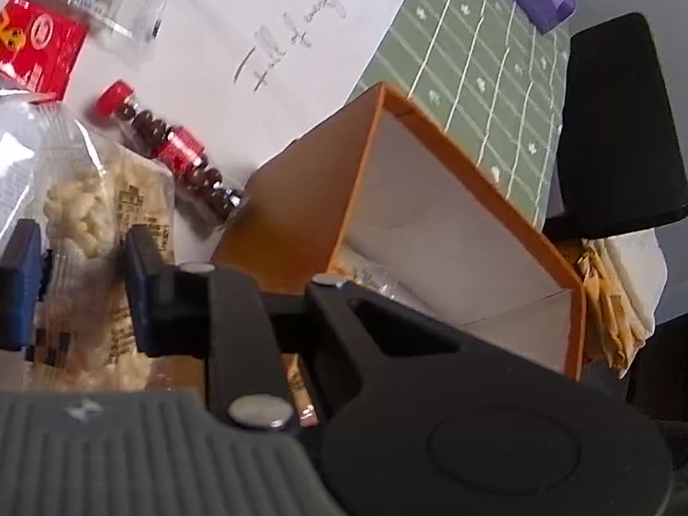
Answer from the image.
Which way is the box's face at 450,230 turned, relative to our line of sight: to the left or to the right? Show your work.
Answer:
Normal (right, down, forward): x=-0.23, y=0.80, z=-0.55
Result: left
